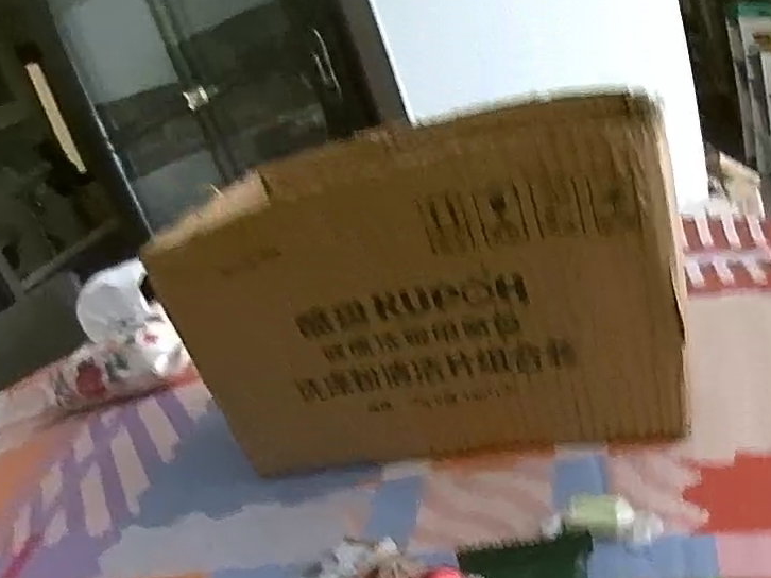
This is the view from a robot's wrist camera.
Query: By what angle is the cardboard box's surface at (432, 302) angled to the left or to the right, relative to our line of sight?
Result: 13° left
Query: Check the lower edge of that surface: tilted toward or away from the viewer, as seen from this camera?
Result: away
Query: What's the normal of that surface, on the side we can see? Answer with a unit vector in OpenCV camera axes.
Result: (-0.26, 0.44, -0.86)
